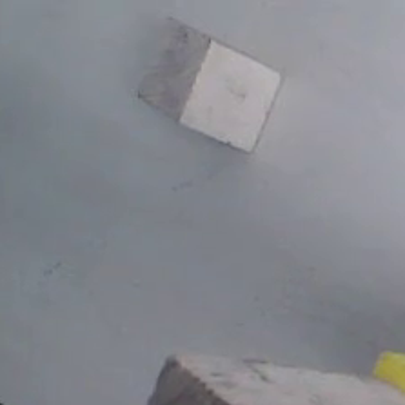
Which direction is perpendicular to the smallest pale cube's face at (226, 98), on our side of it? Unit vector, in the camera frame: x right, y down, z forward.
x=0.46, y=0.35, z=-0.82
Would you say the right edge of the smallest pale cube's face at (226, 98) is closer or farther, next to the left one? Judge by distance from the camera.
farther
